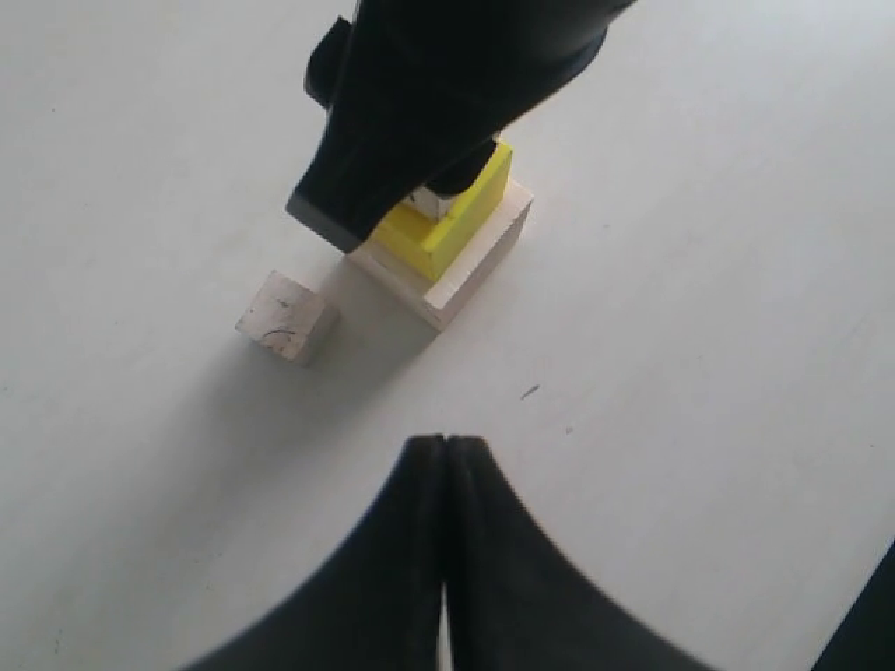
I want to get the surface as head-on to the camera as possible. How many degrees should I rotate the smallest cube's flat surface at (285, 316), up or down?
Turn it down by 11°.

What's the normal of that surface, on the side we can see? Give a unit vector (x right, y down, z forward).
x=0.00, y=-0.15, z=-0.99

